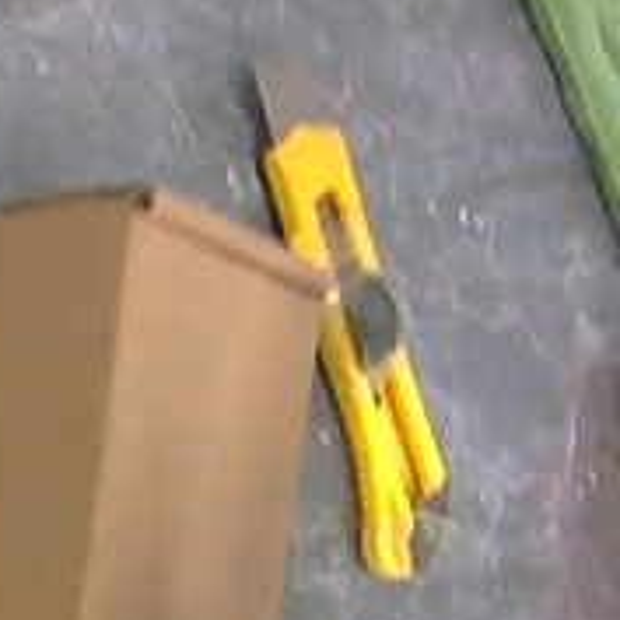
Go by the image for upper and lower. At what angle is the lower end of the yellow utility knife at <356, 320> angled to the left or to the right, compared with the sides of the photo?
15° right
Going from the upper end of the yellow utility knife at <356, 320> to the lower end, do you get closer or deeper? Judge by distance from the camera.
Deeper
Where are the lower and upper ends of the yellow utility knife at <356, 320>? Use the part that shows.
<426, 573> and <283, 56>
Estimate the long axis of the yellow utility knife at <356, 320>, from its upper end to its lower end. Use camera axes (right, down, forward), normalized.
[0.31, 0.91, 0.26]
